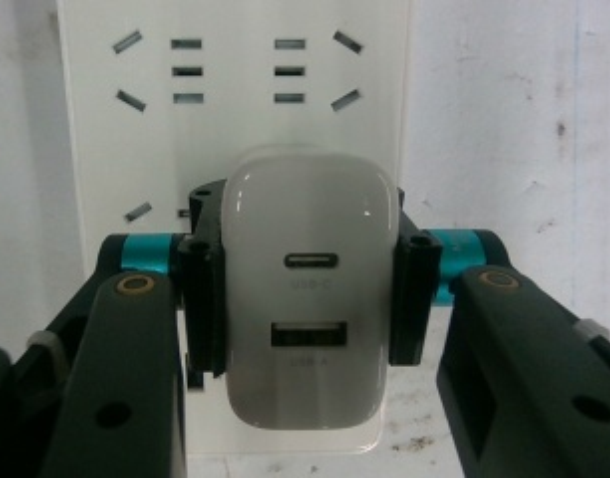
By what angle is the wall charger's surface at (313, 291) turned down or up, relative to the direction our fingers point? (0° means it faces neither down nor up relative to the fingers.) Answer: up by 7 degrees
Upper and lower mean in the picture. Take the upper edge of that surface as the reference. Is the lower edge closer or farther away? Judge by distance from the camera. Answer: farther away
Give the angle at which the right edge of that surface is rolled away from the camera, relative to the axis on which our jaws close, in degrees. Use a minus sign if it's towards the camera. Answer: 0
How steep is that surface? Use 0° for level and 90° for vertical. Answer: 3 degrees
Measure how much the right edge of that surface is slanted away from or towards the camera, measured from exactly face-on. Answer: away by 7 degrees
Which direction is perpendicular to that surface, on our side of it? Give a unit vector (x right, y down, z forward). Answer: (0.11, 0.19, -0.98)
